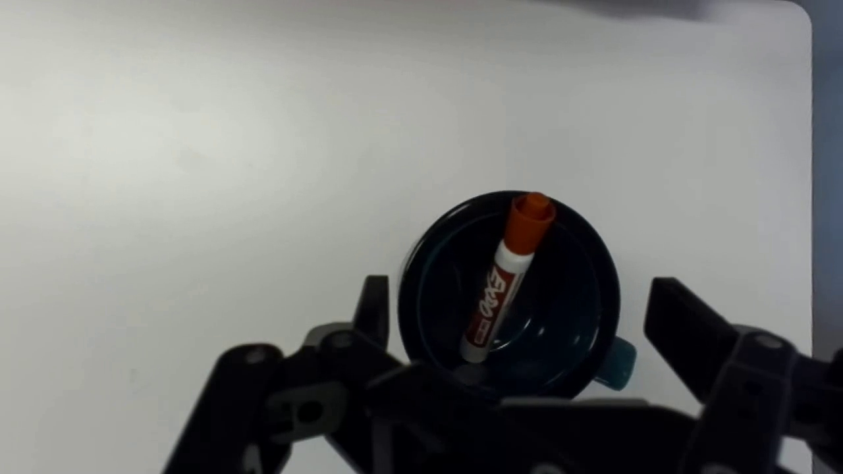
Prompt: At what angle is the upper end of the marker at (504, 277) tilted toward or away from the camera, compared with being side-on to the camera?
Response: Toward the camera by 45°.

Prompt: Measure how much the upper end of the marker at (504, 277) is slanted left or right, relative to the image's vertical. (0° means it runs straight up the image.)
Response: Right by 22°.

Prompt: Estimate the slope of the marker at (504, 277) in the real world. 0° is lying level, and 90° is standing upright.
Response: 45°.

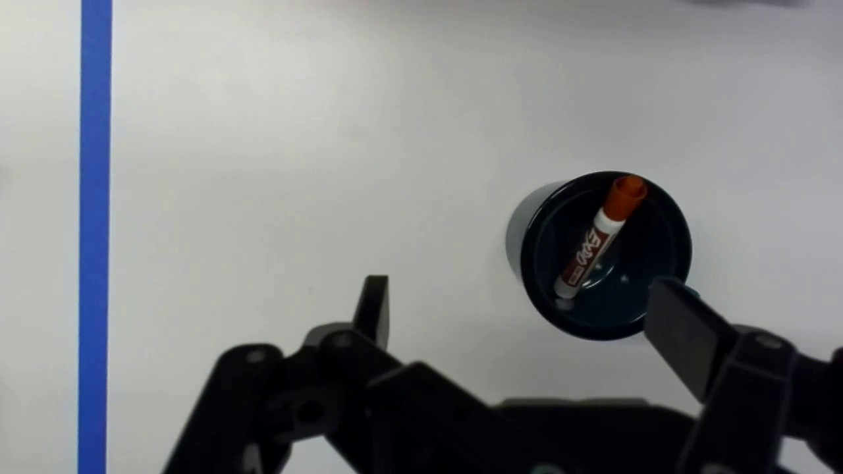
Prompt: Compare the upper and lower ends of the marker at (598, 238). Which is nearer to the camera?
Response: The upper end.

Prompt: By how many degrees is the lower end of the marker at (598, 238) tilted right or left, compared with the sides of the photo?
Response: Left by 33°.

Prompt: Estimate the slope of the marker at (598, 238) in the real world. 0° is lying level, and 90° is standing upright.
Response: 44°.

